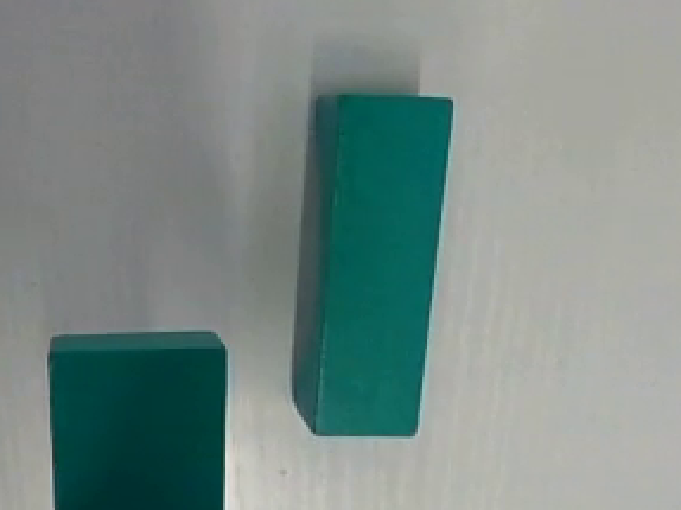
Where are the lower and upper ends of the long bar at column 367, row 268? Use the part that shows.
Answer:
column 353, row 437 and column 381, row 88
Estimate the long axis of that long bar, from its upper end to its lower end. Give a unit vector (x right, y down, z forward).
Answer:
[-0.06, 0.99, 0.10]
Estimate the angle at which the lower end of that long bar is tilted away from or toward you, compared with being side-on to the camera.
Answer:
6 degrees away
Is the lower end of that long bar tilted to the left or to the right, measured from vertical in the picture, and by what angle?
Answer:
5 degrees left
